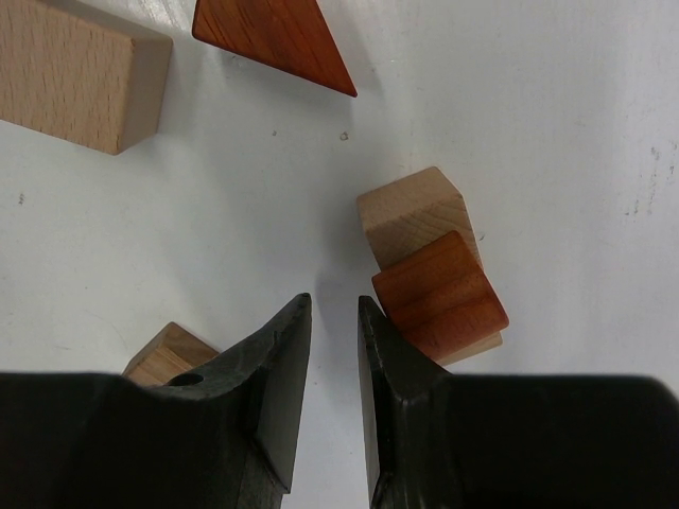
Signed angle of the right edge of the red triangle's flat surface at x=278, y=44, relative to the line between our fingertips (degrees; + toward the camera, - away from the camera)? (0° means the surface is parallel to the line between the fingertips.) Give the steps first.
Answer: Normal (right, down, forward): (0.06, 0.47, -0.88)
Line between the fingertips: (1.00, 0.00, -0.03)
Result: -5
